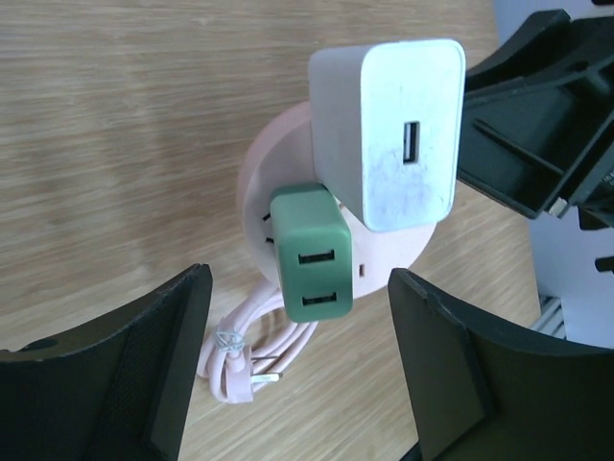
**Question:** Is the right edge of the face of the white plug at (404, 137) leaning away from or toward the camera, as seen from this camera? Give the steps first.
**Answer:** Normal (right, down, forward): x=0.14, y=0.42, z=-0.90
Result: away

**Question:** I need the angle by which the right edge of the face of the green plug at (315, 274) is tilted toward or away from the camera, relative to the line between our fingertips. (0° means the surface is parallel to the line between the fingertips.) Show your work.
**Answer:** Normal (right, down, forward): x=0.13, y=0.38, z=-0.92
Line between the fingertips: x=1.00, y=0.00, z=0.01
Result: 7 degrees away

